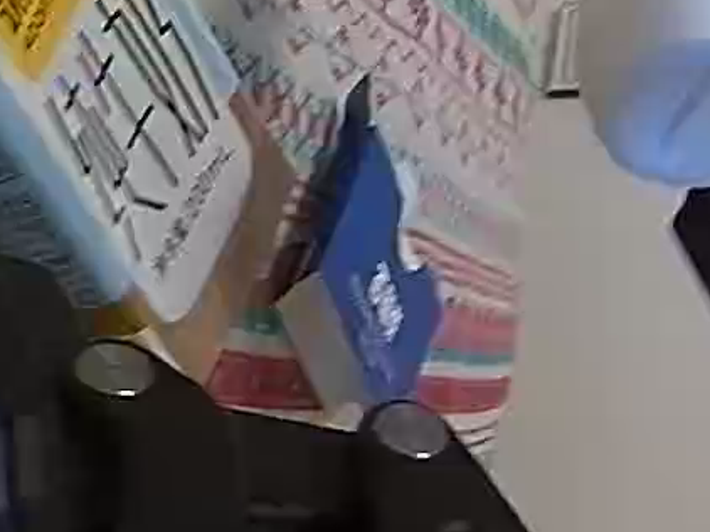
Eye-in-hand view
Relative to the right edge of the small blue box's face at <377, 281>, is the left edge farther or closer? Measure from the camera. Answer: Closer
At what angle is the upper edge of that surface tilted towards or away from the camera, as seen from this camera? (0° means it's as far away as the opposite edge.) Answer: Towards by 3°
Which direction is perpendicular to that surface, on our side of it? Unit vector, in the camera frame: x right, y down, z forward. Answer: [0.90, 0.01, -0.43]
